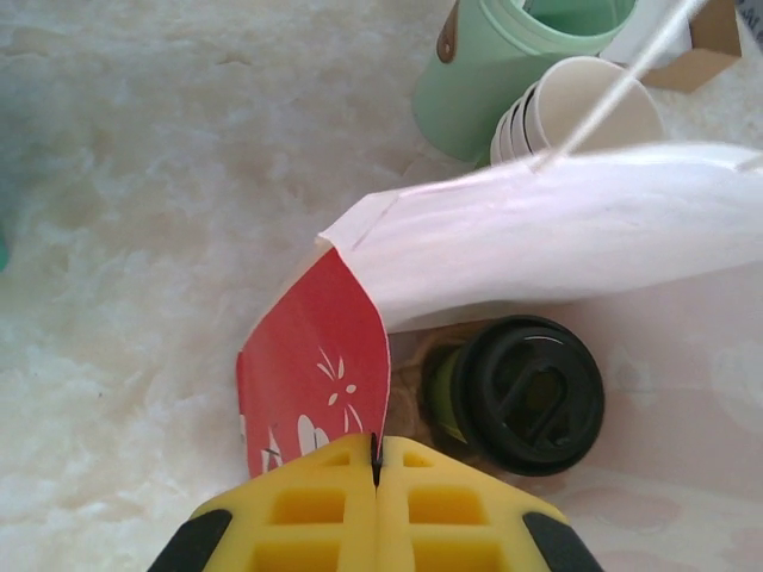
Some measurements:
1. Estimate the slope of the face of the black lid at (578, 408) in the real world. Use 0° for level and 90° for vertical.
8°
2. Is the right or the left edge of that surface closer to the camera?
left
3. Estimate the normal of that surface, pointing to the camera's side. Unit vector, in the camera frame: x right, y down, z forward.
[0.10, -0.23, -0.97]
